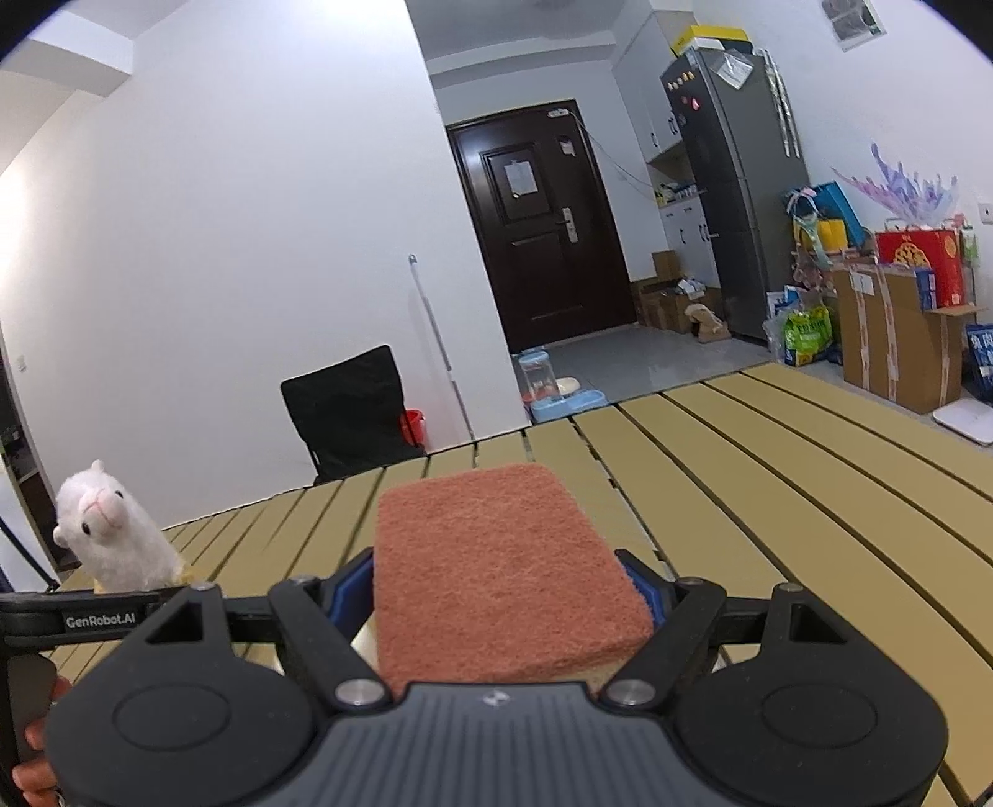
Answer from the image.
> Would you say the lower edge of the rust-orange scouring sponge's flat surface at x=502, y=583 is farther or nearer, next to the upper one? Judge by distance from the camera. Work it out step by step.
Normal (right, down, forward): [-0.07, -0.92, -0.39]
Result: Nearer.
